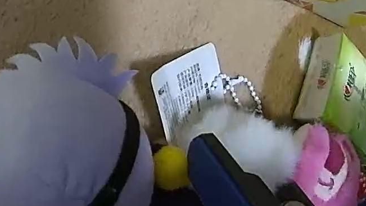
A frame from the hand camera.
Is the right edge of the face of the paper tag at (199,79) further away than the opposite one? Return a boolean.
True
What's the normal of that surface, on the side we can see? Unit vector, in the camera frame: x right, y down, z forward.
x=0.63, y=-0.03, z=-0.78
